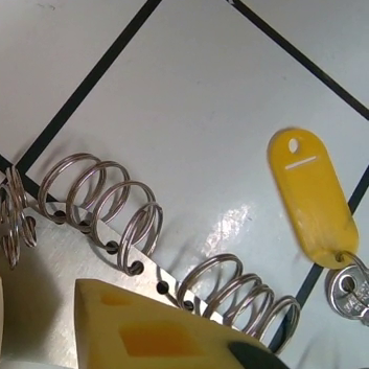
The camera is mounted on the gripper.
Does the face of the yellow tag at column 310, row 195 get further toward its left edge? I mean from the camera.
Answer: No
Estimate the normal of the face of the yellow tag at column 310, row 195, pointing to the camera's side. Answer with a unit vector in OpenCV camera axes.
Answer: x=0.47, y=-0.08, z=-0.88
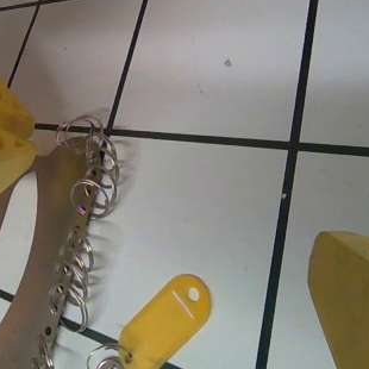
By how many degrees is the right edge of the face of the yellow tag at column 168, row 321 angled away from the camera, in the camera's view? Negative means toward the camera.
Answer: -26
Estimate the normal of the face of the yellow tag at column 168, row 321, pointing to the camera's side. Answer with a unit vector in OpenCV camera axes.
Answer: x=-0.41, y=-0.30, z=-0.86
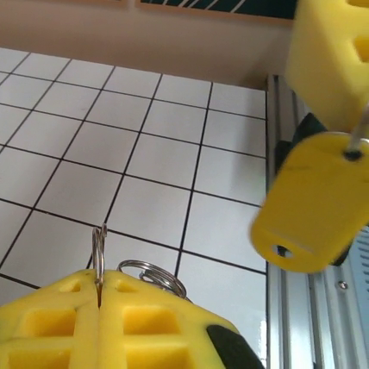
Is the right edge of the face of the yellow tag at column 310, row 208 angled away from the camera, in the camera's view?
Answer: No
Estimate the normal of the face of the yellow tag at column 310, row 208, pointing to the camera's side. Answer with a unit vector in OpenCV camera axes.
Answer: x=-0.61, y=0.34, z=-0.72
